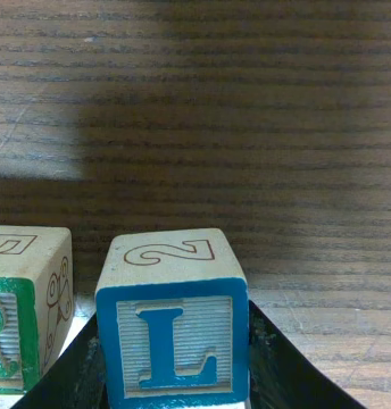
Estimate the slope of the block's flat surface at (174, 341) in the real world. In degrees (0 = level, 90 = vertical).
4 deg
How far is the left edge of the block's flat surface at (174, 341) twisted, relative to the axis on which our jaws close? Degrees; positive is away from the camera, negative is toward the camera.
-3
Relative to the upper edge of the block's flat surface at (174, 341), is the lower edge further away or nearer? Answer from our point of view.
Further away
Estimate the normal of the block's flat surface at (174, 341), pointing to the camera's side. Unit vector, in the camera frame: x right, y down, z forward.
(0.12, 0.19, -0.97)
